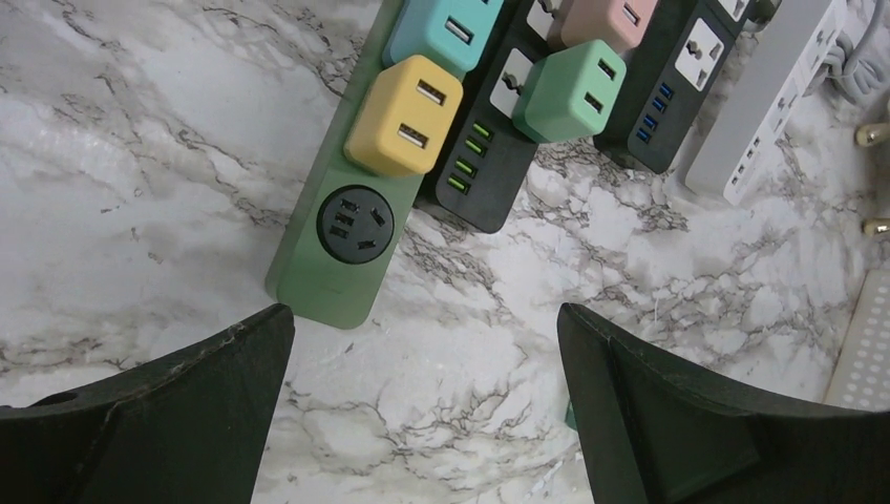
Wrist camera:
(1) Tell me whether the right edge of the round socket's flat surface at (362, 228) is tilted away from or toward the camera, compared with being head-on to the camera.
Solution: away
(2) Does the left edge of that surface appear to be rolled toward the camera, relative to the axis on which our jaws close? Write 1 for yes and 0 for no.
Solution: 1
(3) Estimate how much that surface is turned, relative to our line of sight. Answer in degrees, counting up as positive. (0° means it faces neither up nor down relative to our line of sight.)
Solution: -5
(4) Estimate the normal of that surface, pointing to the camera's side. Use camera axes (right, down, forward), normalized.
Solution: x=0.50, y=0.13, z=-0.86
